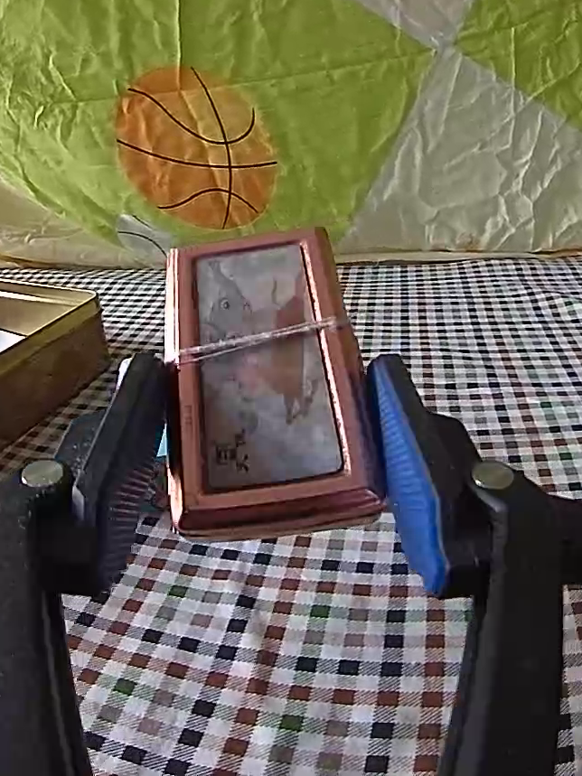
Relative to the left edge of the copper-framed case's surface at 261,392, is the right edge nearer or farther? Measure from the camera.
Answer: Nearer.
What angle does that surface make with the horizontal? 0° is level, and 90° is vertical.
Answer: 35 degrees.
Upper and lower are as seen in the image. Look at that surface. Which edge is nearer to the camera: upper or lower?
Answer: Lower.
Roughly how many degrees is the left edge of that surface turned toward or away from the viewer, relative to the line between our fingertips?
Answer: 8 degrees away.
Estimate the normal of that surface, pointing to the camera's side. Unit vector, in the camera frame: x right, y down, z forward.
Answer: x=-0.09, y=-0.42, z=-0.90
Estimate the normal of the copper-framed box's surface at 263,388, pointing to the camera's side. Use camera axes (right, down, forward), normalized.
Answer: x=-0.09, y=-0.42, z=-0.90
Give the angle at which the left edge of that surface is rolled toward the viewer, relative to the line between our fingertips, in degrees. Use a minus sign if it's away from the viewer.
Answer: -8
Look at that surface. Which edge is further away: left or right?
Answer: Left.
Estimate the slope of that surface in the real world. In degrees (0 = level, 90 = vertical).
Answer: 35 degrees.
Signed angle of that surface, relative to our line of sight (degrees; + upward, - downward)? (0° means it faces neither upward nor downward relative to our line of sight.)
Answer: 25
